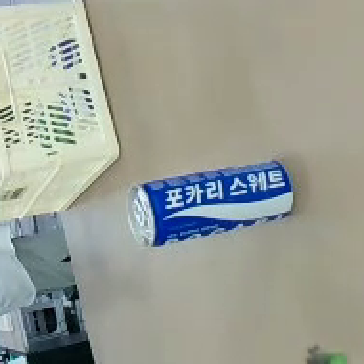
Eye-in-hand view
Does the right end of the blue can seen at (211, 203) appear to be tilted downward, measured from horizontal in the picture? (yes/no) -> no
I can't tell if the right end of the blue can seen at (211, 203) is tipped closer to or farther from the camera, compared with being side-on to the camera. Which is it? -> farther
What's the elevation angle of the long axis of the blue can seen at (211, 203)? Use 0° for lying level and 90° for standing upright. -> 82°
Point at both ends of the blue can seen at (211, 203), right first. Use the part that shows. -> (293, 188) and (129, 217)
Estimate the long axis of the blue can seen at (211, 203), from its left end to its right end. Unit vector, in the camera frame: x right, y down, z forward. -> (0.94, -0.16, 0.29)
